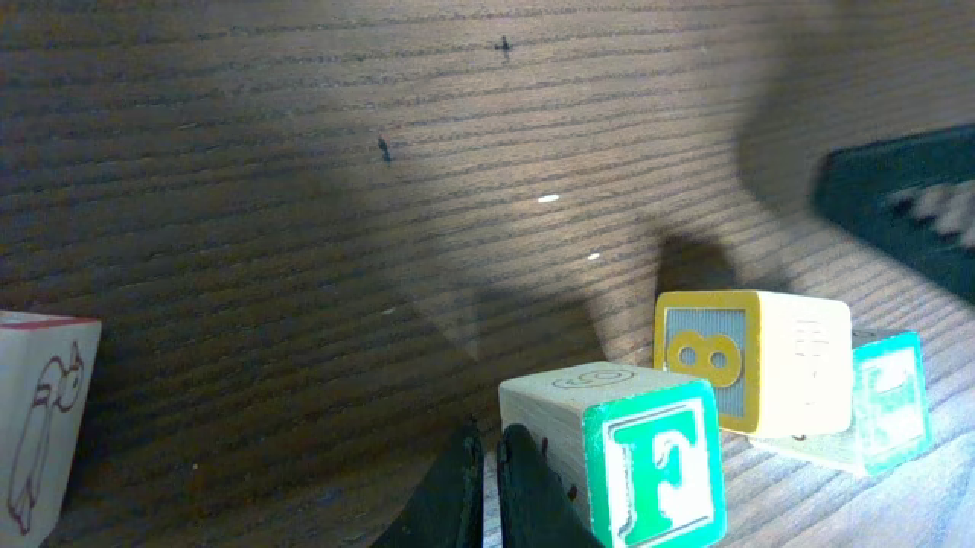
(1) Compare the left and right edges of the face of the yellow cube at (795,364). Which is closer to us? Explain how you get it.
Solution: Normal (right, down, forward): x=0.39, y=-0.06, z=-0.92
Result: Left
